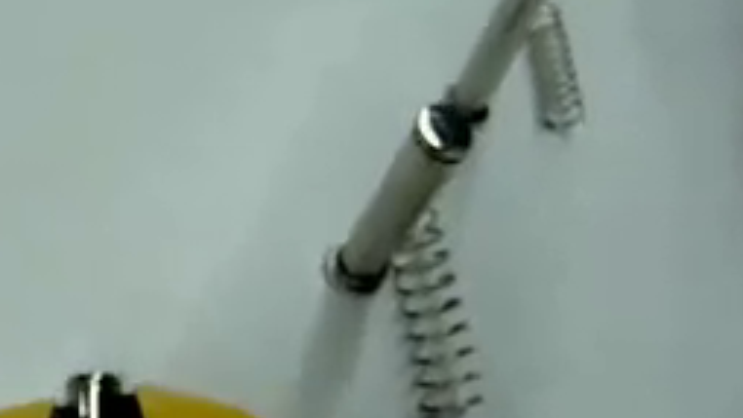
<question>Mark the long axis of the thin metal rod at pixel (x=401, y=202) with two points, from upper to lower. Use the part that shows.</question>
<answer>(x=457, y=110) and (x=339, y=291)</answer>
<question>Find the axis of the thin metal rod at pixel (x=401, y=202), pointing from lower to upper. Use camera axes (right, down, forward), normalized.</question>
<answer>x=0.31, y=-0.50, z=-0.81</answer>
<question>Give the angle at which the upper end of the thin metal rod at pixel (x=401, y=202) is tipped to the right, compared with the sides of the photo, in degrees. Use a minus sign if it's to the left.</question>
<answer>33</answer>
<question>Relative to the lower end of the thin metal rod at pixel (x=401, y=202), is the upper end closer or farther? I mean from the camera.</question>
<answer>Closer</answer>
